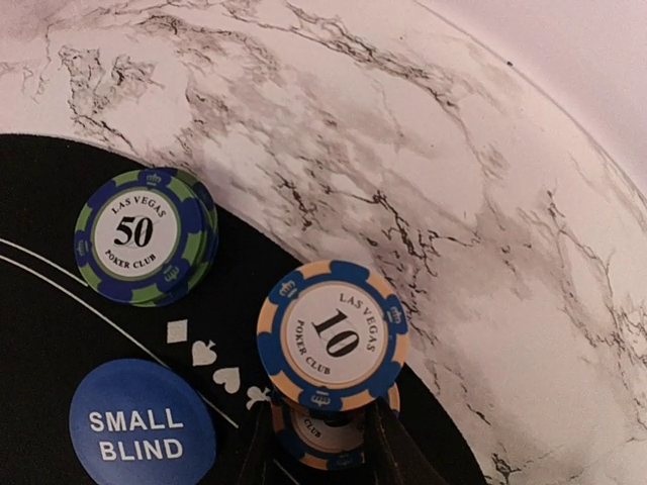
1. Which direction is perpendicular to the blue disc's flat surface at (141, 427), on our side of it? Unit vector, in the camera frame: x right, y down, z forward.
(0.18, -0.30, -0.94)
